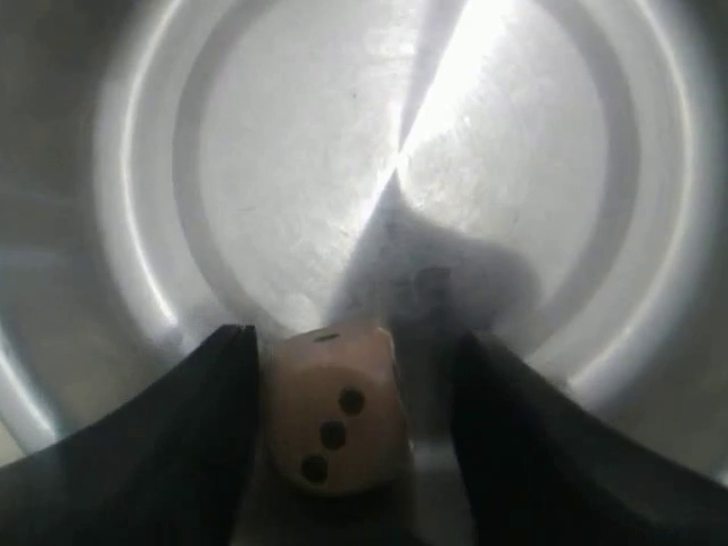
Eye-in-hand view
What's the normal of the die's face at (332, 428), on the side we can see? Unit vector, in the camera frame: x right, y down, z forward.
x=-0.01, y=0.06, z=-1.00
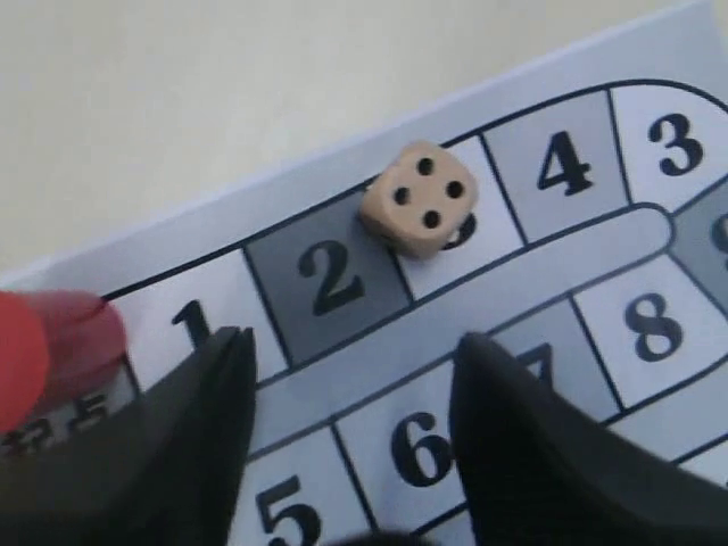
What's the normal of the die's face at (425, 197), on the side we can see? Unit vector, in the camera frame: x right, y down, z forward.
x=0.06, y=-0.07, z=-1.00
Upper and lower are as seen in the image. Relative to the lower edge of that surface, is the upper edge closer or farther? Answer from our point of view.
farther
